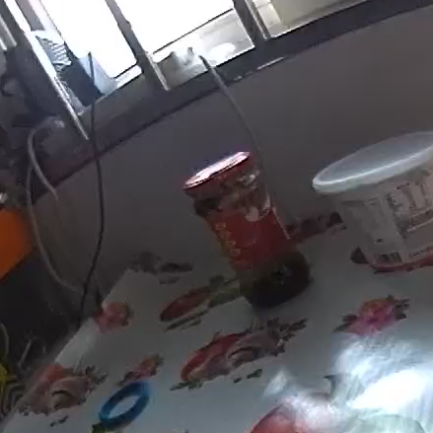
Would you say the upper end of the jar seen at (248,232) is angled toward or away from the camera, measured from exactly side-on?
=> toward
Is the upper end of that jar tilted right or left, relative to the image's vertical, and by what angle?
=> 30 degrees left
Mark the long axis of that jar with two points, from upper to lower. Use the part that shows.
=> (209,164) and (287,299)
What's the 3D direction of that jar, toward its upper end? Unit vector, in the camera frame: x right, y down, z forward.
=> (-0.50, -0.85, -0.19)
